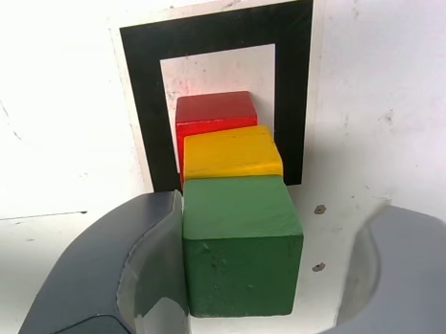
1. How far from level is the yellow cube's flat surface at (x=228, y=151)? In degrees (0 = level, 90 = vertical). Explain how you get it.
Normal (right, down, forward): x=-0.08, y=-0.90, z=-0.43
Up: x=0.07, y=0.48, z=-0.88
Result: 87 deg.
